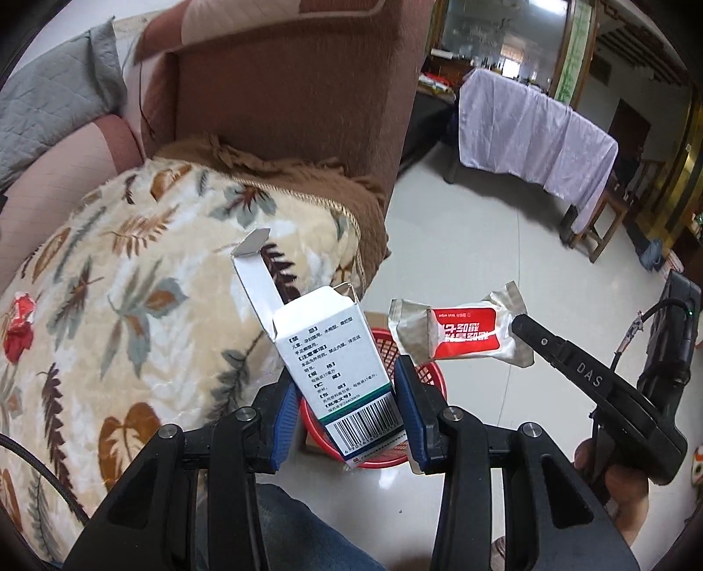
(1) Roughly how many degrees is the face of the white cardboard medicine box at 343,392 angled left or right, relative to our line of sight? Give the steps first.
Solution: Normal (right, down, forward): [0.23, 0.02, -0.97]
Result: 13° right.
